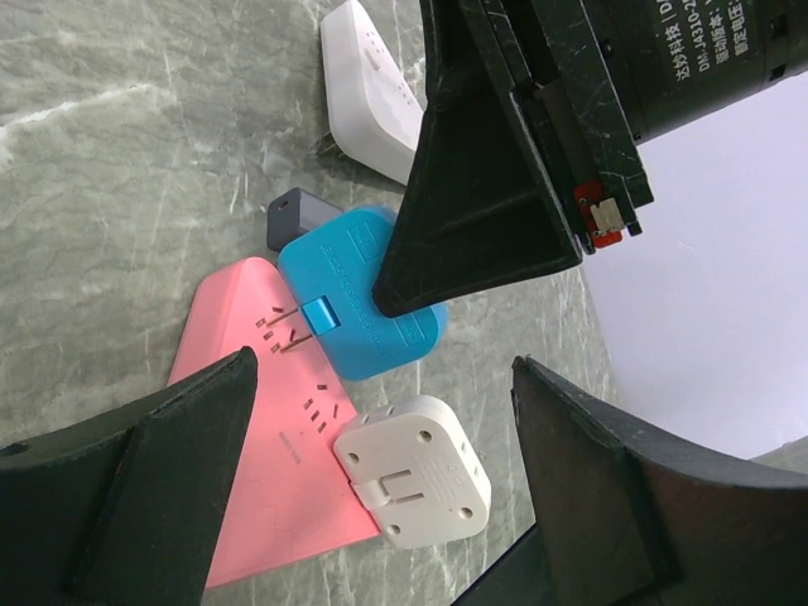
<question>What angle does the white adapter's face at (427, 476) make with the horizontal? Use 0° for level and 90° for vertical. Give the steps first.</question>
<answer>Normal (right, down, forward): x=-0.30, y=0.29, z=-0.91
Up: x=0.77, y=-0.27, z=-0.58
Result: 78°</answer>
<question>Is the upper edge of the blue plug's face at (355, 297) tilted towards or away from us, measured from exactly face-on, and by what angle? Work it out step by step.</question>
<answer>Normal (right, down, forward): x=-0.27, y=0.25, z=-0.93
Result: Towards us by 15°</answer>
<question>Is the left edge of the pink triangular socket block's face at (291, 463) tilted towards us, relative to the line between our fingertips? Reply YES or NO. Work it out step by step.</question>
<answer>Normal (right, down, forward): x=0.84, y=-0.33, z=-0.44
Line between the fingertips: x=1.00, y=0.01, z=0.00
Result: YES</answer>
